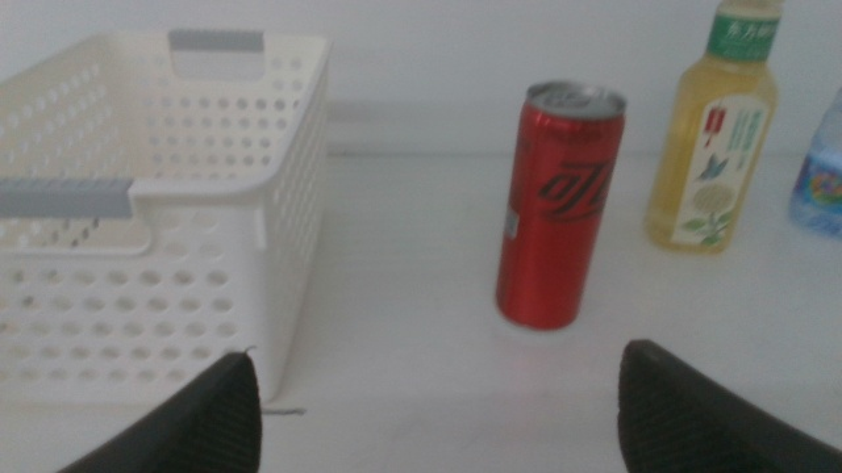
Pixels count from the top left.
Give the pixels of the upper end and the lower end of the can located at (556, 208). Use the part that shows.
(581, 83) and (532, 328)
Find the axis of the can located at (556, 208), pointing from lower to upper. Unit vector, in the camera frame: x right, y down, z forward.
x=0.05, y=-0.84, z=-0.54
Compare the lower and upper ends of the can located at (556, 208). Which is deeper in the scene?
Lower
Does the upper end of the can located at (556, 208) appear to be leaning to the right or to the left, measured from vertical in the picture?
Right
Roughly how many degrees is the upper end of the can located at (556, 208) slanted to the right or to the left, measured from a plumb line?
2 deg right
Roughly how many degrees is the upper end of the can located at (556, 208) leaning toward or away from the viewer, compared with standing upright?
2 deg toward
